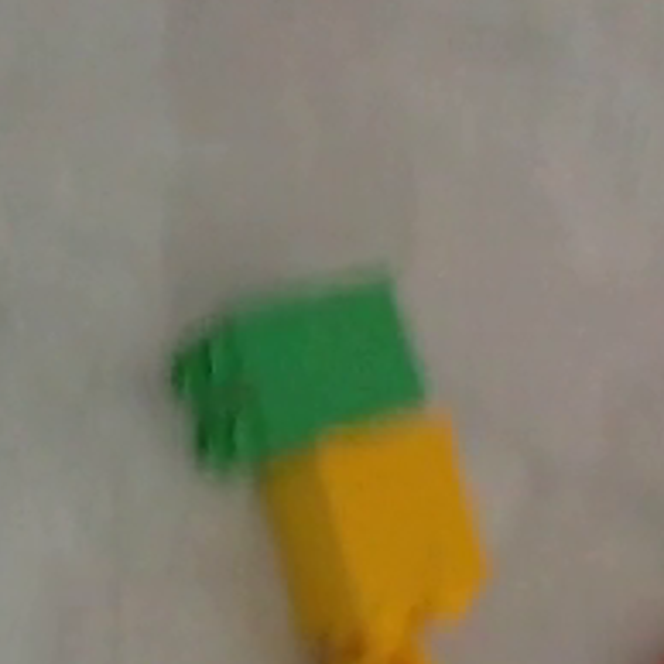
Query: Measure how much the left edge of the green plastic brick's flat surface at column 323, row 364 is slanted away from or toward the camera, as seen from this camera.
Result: 25 degrees toward
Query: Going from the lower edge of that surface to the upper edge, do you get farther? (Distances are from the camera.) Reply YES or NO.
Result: YES
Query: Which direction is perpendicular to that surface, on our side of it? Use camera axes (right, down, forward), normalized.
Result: x=0.41, y=-0.28, z=-0.87
